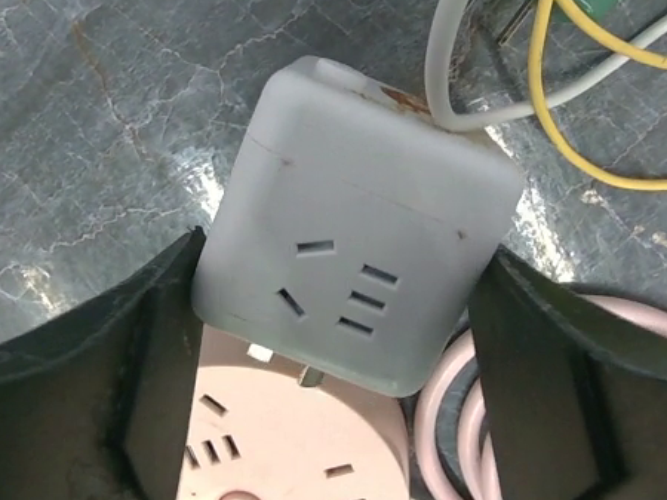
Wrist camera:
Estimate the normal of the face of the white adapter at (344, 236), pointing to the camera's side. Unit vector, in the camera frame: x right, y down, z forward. [-0.03, 0.39, -0.92]
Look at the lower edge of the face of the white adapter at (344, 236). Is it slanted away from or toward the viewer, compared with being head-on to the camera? Away.
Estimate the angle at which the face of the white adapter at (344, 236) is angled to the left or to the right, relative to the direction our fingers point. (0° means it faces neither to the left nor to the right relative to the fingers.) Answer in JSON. {"direction": "left", "degrees": 1}
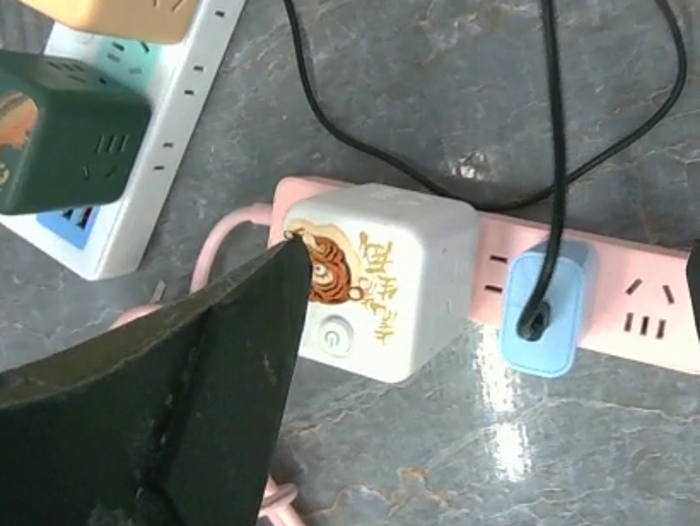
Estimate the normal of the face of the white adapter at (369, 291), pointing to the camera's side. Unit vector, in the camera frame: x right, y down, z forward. [-0.50, 0.21, -0.84]
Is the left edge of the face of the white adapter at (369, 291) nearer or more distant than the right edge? More distant.
